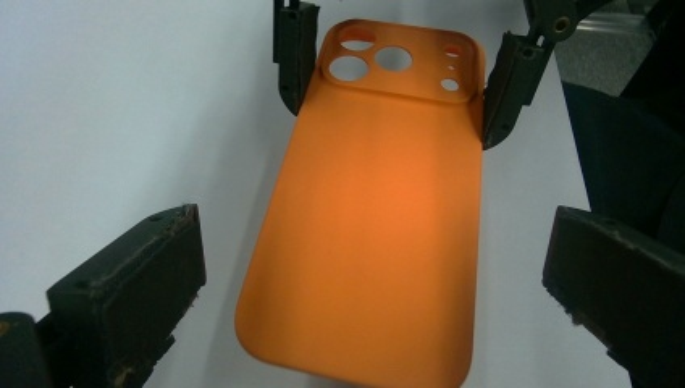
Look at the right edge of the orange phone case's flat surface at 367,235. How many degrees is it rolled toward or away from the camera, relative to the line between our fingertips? 0 degrees
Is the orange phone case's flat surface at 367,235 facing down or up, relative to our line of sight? Up
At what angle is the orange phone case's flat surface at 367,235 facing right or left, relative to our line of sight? Right by 4 degrees
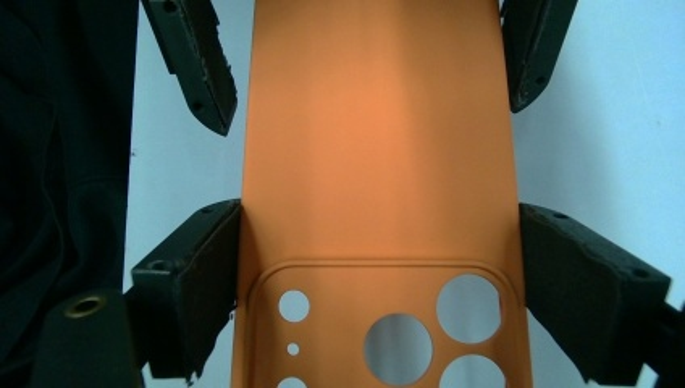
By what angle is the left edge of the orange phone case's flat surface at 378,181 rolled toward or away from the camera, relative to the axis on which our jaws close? Away by 1 degree
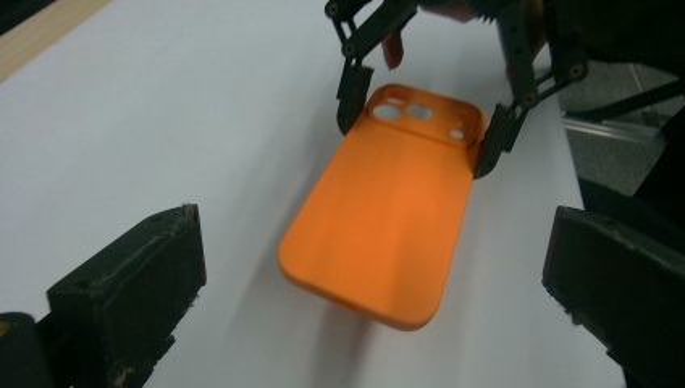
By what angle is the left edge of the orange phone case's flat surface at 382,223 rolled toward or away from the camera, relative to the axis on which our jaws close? Toward by 2 degrees
